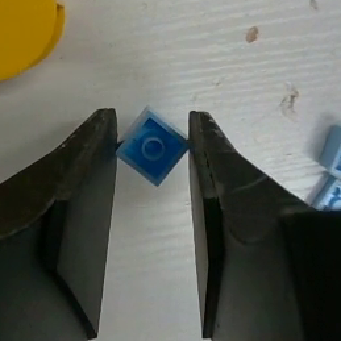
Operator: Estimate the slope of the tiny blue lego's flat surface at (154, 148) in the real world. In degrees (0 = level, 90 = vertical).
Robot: 6°
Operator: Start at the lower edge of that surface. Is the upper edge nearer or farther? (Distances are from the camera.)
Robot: Nearer
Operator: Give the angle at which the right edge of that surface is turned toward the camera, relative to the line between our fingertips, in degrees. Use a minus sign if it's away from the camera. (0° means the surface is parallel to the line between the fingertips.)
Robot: -2
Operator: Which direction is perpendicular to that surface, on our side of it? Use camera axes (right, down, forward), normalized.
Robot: x=0.02, y=0.26, z=-0.97
